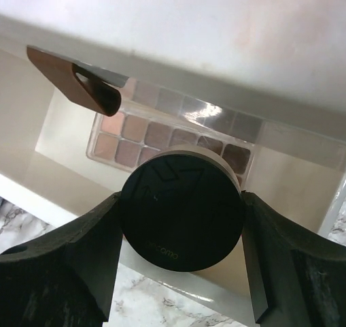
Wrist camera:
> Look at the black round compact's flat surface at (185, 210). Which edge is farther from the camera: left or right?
the left edge
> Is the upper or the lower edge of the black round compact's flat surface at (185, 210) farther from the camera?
the lower edge
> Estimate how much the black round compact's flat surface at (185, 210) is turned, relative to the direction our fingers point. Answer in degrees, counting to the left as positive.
7
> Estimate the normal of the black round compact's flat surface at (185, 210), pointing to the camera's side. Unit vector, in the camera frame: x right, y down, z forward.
x=-0.19, y=0.18, z=-0.97
